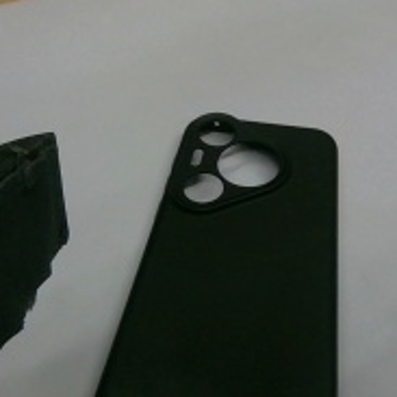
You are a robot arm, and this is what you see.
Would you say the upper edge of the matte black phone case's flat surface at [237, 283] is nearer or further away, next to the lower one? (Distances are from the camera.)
Further away.

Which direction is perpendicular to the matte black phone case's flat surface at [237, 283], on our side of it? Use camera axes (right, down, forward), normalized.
(-0.03, -0.63, -0.78)

